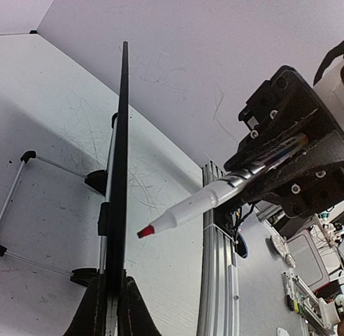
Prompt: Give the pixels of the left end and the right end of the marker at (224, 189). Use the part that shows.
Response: (137, 235) and (306, 136)

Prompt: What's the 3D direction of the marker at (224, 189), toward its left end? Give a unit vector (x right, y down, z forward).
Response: x=-0.85, y=0.40, z=-0.35

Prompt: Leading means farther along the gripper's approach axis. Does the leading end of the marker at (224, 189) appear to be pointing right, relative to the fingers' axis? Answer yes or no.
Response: yes

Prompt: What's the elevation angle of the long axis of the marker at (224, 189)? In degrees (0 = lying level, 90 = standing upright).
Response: 43 degrees

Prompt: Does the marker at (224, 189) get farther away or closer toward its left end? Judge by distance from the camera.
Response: closer

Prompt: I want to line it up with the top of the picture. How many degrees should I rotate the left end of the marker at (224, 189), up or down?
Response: turn it up by 31 degrees

